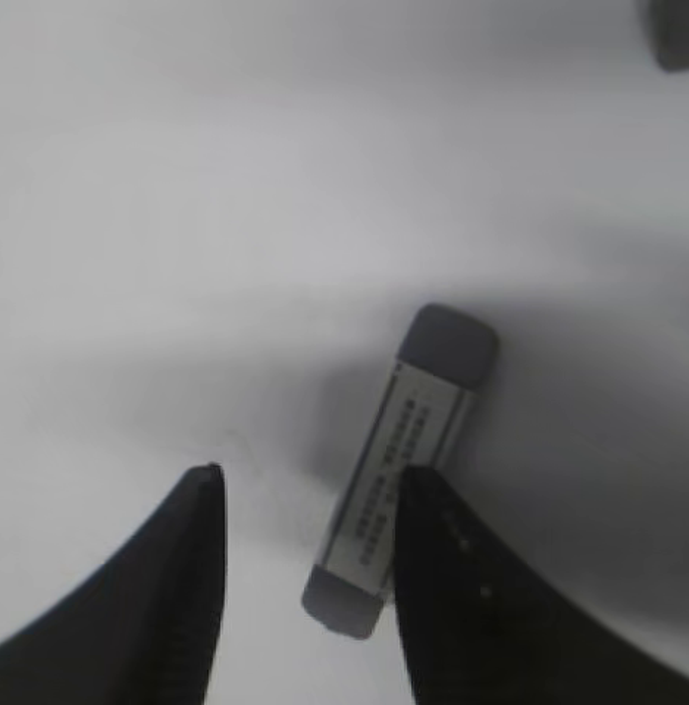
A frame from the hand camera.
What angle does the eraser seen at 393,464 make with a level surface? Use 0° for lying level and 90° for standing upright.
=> 2 degrees.
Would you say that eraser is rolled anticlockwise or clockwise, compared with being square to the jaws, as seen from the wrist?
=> Clockwise.
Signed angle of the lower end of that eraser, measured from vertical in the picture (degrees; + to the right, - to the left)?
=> -26
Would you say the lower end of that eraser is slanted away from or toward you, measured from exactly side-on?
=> Away.
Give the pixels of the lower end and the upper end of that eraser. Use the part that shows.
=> 317,622 and 466,315
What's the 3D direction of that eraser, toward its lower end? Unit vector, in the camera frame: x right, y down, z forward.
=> x=-0.39, y=0.88, z=0.29
